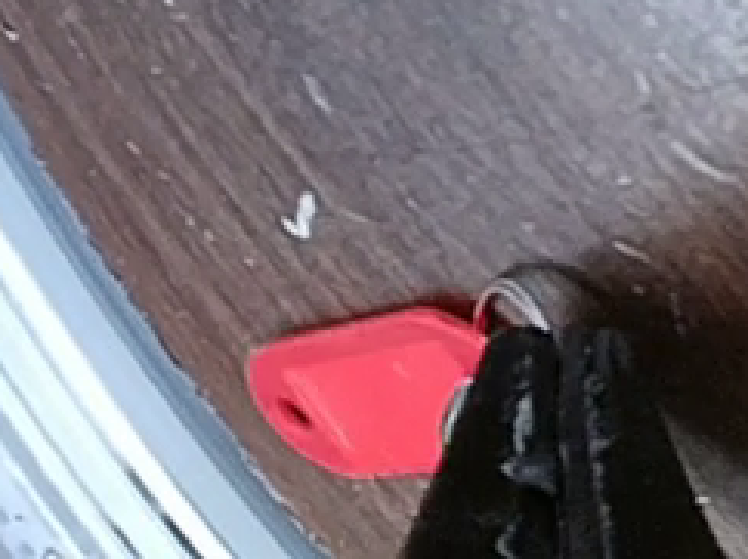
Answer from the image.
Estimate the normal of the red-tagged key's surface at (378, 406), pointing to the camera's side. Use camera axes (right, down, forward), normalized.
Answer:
(-0.61, 0.49, -0.61)
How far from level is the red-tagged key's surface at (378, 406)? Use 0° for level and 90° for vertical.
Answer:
1 degree
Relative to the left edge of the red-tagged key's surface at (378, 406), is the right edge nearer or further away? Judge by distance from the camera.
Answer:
nearer
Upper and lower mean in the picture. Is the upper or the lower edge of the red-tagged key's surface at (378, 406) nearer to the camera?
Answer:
the upper edge
